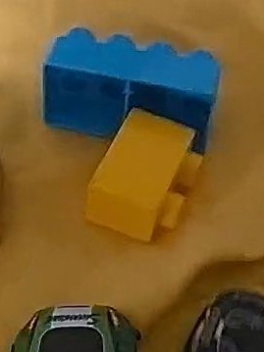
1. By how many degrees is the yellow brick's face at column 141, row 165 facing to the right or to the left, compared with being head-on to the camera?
Right by 6 deg.
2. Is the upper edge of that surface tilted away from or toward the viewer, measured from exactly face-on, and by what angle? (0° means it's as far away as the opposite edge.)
Away by 38 deg.
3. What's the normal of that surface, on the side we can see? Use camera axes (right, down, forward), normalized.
(0.07, -0.61, -0.79)
